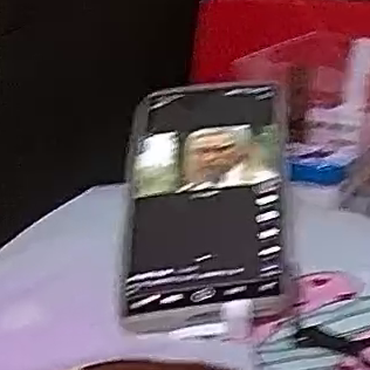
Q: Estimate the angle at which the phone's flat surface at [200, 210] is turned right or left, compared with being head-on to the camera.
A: 5° left.
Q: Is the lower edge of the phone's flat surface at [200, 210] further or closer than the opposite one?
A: Closer.
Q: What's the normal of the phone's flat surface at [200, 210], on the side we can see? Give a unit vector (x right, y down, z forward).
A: x=-0.08, y=-0.71, z=-0.70
